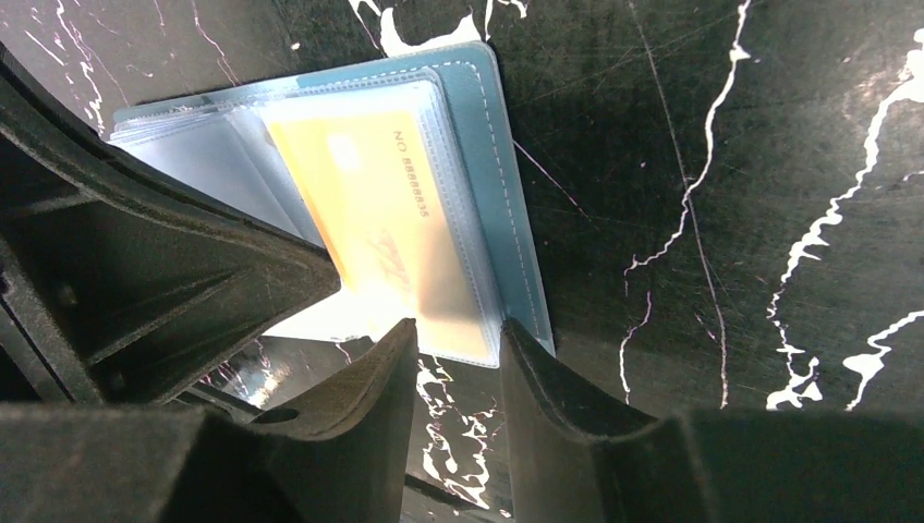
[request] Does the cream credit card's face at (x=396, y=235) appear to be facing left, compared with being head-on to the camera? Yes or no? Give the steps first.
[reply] Normal (right, down, forward): [-0.39, 0.54, -0.74]
Result: yes
